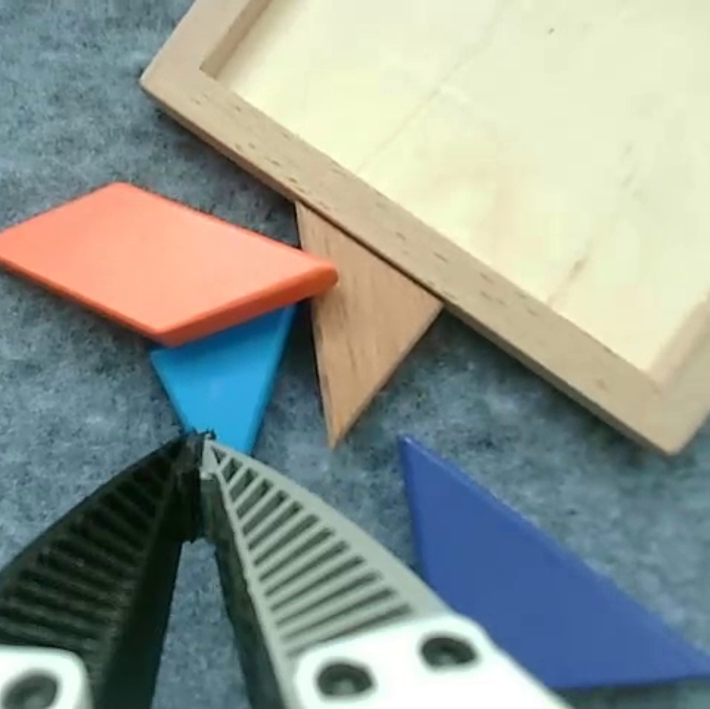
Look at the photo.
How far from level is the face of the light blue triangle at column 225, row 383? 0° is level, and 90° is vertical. 4°.
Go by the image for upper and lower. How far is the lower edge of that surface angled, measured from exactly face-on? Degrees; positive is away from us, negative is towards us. -4
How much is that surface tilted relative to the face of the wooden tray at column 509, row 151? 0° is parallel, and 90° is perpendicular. 4°.
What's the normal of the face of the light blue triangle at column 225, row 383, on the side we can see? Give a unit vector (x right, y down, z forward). (-0.02, -0.11, -0.99)
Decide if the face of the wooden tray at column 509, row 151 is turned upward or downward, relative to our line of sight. Upward.
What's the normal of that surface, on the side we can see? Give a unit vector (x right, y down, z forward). (0.04, -0.07, -1.00)
